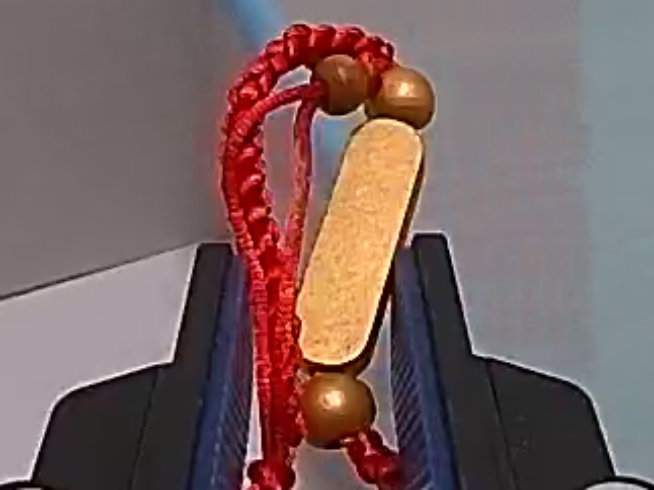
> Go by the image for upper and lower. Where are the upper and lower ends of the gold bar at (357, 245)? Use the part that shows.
(389, 120) and (324, 371)
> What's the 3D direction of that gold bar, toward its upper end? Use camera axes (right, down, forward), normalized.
(0.22, -0.80, 0.56)
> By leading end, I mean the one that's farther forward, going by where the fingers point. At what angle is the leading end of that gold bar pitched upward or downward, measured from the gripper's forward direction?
28° up
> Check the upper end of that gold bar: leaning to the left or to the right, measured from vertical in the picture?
Right
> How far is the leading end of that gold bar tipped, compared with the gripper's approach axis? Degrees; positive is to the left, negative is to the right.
-15
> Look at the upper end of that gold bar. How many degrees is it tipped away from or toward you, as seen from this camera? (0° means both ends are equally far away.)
35° away
